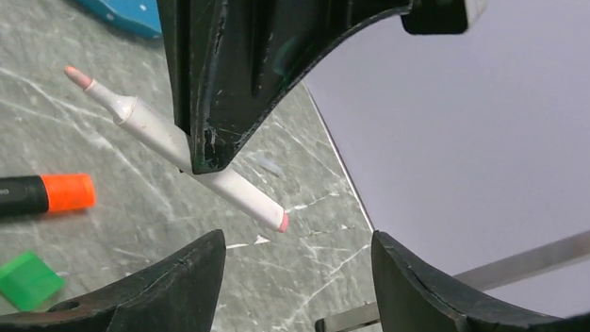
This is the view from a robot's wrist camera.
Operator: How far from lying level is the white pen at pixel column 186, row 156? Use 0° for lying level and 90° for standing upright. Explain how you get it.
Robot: Ends: right column 286, row 228; left column 65, row 69
Axis, left to right (right, down, forward): (0.56, 0.53, 0.63)
Up: (0.72, -0.49, -0.48)
Result: 9 degrees.
